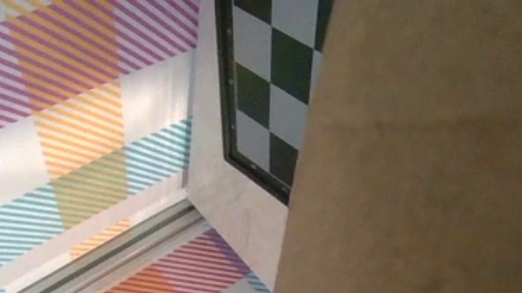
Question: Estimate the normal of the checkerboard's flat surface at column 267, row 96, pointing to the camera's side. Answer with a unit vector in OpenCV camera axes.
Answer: (-0.75, 0.39, -0.54)

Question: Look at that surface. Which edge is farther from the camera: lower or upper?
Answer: Lower

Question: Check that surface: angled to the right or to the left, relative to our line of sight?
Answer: Left

